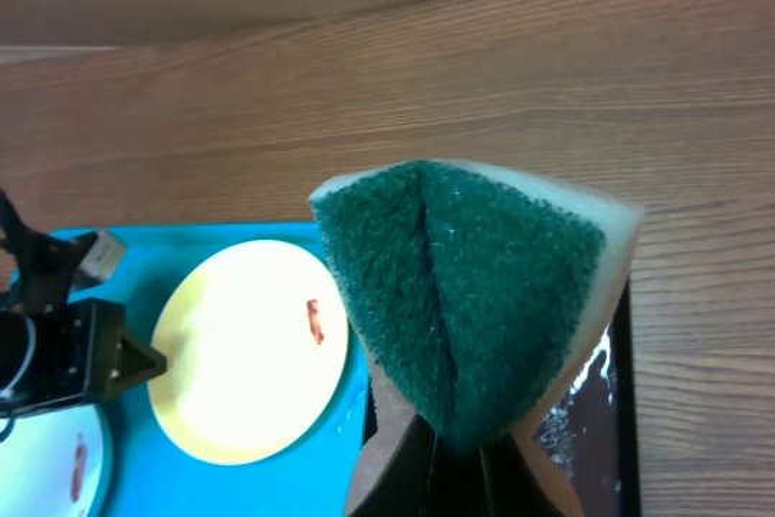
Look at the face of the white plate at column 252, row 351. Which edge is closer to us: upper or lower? The lower edge.
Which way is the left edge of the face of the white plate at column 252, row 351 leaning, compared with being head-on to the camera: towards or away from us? Away from us.
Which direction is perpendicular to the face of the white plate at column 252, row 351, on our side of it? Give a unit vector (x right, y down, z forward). (-0.33, -0.31, -0.89)
